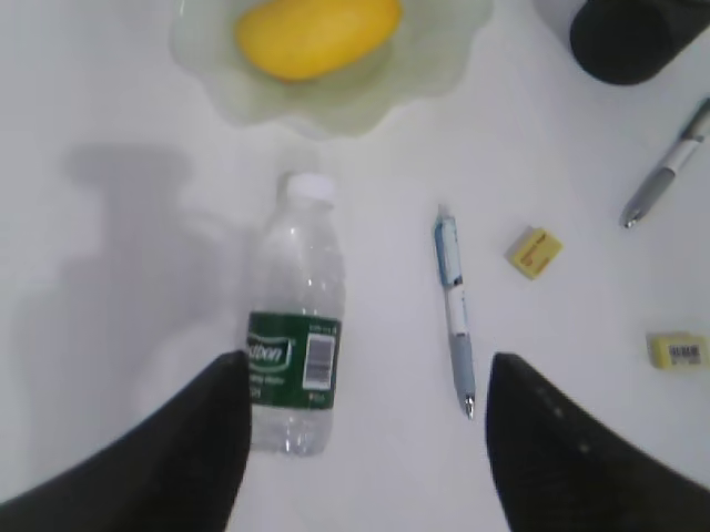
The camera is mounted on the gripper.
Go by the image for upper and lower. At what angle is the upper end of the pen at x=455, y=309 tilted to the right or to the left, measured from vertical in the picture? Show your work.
Ends: upper x=443, y=206; lower x=470, y=418
Result: 7° to the left
